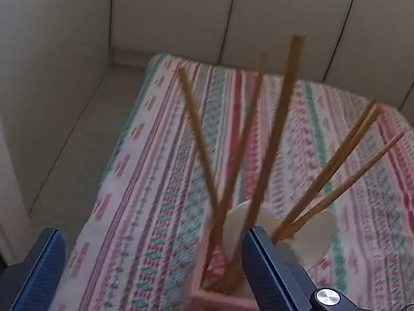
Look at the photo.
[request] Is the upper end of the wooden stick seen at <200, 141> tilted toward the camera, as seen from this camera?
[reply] Yes.
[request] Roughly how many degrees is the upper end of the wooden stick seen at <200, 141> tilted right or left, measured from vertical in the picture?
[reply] 14° left.
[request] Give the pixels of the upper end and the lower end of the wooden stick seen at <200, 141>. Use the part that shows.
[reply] <180, 66> and <218, 217>
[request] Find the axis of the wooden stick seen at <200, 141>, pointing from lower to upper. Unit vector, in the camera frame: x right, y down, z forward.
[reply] (-0.23, -0.96, -0.18)
